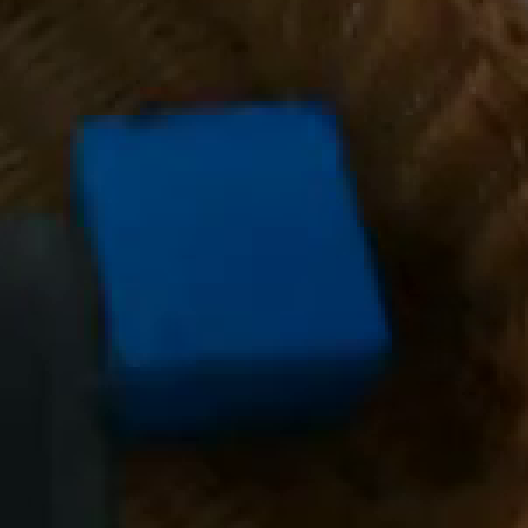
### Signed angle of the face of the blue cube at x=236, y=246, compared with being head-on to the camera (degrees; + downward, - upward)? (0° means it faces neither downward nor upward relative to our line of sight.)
-20

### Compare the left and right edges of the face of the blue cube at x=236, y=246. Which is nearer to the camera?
Left.

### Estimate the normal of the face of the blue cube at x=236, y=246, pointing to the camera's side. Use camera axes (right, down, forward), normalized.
x=0.17, y=-0.34, z=-0.93

